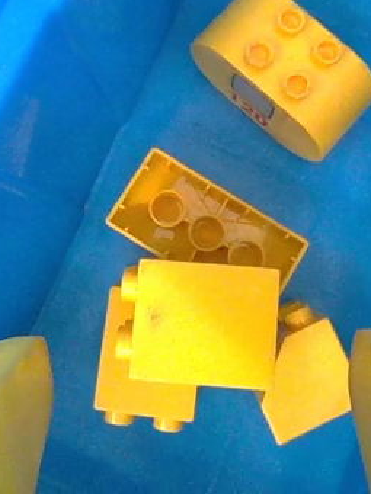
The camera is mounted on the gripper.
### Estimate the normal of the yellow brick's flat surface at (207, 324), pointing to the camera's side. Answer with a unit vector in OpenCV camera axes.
(-0.03, -0.01, -1.00)

